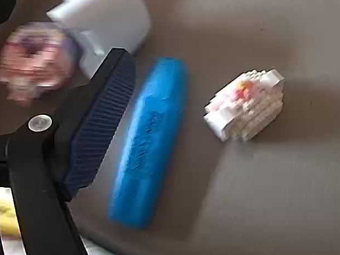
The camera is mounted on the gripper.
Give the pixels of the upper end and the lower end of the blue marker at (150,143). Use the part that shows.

(177,59) and (125,225)

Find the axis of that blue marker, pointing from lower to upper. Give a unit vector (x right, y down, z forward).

x=0.29, y=-0.93, z=0.20

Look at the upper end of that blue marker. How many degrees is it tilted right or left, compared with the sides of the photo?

Right by 18 degrees.

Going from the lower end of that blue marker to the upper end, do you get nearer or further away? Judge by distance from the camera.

Further away.

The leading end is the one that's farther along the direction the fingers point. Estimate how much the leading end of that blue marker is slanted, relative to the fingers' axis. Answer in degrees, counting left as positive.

-14

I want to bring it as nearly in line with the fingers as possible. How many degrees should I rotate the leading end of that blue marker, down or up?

Turn it down by 33 degrees.

